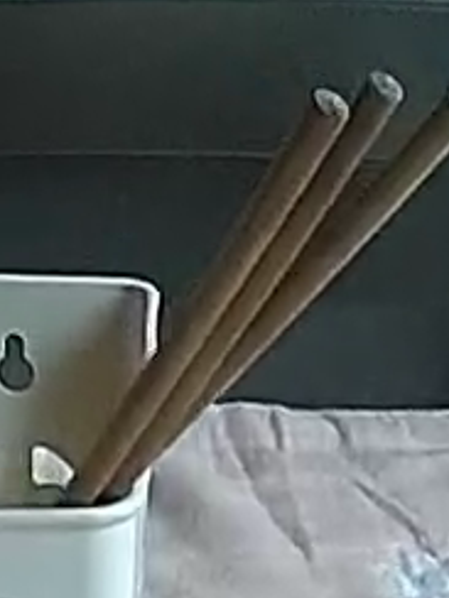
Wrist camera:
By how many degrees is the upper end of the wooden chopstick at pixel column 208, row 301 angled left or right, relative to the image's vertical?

right by 34°

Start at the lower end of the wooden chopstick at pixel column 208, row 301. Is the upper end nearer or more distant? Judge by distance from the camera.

nearer

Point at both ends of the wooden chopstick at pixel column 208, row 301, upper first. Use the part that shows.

column 341, row 97 and column 70, row 504

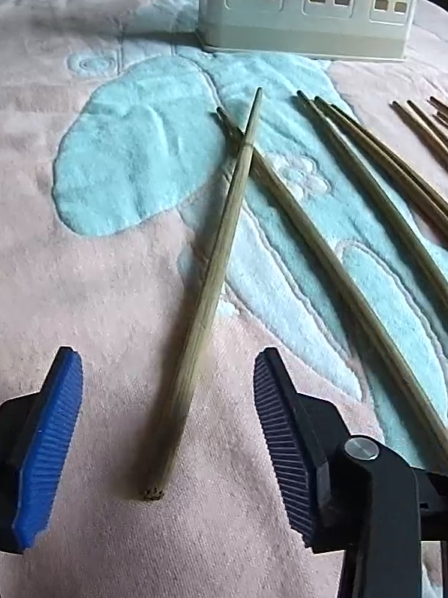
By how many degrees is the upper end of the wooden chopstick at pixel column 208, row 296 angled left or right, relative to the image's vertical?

right by 15°

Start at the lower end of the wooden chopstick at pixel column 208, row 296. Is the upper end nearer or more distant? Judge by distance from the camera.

more distant

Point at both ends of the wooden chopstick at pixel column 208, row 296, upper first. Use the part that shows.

column 261, row 88 and column 148, row 500

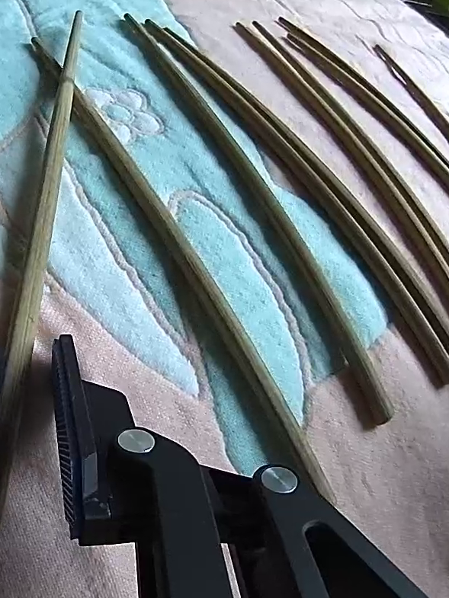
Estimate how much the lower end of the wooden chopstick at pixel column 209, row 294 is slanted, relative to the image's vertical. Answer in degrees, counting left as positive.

-32

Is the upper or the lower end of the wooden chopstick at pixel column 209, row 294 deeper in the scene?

the upper end

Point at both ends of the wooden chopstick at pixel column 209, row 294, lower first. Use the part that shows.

column 326, row 504 and column 70, row 92

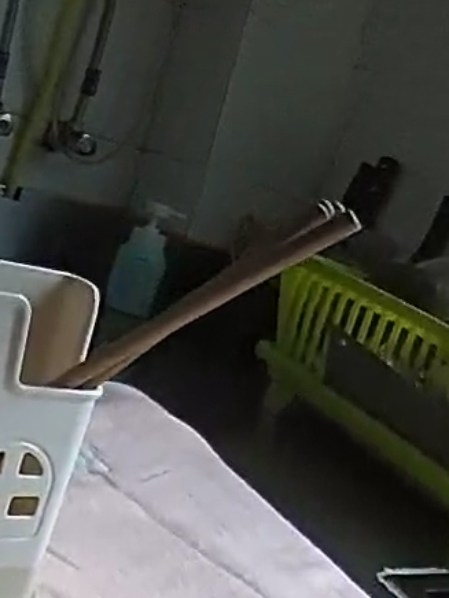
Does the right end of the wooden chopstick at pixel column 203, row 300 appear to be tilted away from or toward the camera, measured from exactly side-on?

toward the camera

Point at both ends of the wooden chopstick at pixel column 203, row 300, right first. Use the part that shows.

column 351, row 210 and column 56, row 394

